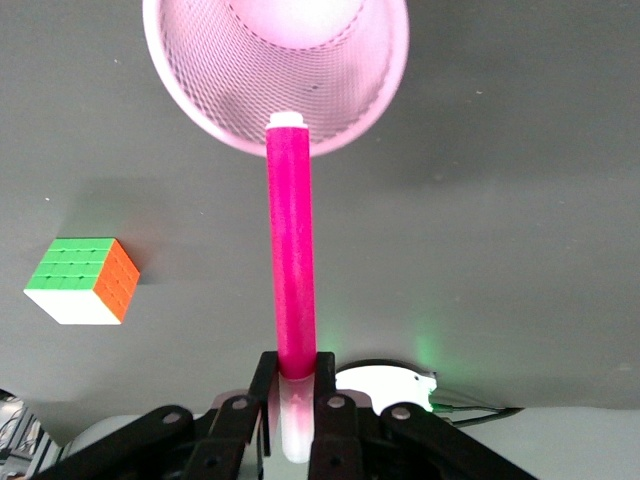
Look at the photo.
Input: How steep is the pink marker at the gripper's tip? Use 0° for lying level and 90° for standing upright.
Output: 33 degrees.
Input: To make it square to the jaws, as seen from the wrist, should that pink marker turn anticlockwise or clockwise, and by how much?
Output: 0 degrees.
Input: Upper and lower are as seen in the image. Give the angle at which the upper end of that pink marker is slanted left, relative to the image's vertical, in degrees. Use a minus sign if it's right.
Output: 2
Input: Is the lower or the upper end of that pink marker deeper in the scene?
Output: The lower end.
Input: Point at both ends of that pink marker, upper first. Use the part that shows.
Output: (287, 112) and (297, 379)
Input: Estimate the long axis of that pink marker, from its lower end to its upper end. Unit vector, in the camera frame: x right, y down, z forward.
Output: [-0.02, -0.96, -0.28]
